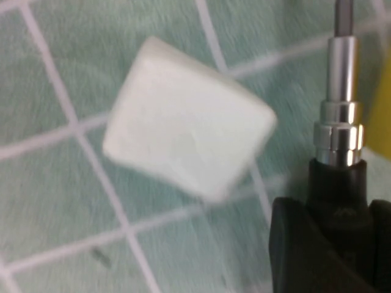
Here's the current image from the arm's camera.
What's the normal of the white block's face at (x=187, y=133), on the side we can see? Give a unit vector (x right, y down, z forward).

[0.02, 0.23, -0.97]

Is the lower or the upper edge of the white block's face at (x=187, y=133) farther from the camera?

lower

